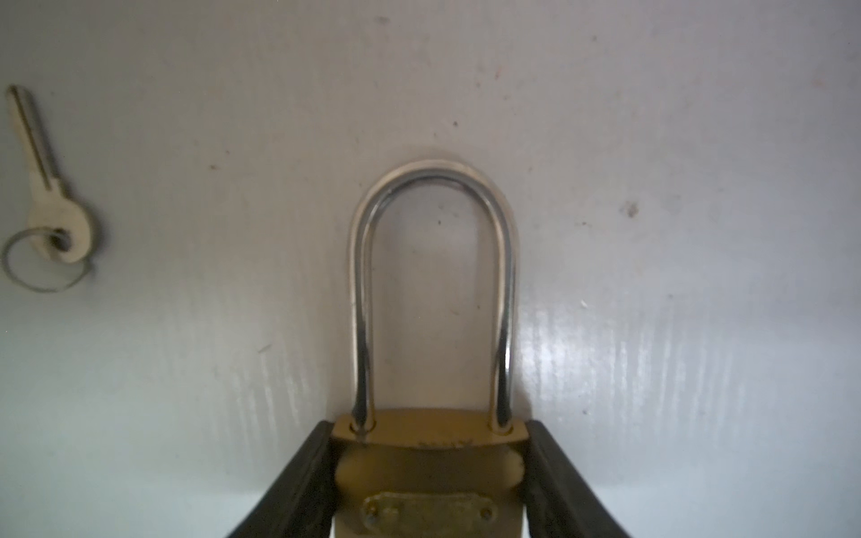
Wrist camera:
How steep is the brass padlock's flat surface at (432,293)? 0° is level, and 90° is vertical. 0 degrees
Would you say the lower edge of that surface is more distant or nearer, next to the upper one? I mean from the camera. more distant
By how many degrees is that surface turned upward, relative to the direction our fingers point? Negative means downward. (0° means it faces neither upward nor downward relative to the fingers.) 15
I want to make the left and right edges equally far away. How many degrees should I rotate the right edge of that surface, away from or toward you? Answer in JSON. {"turn": "none", "degrees": 0}
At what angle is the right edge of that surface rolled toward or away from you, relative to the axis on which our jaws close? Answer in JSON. {"direction": "toward", "degrees": 1}
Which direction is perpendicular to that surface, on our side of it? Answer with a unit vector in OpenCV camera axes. (-0.01, 0.20, -0.98)
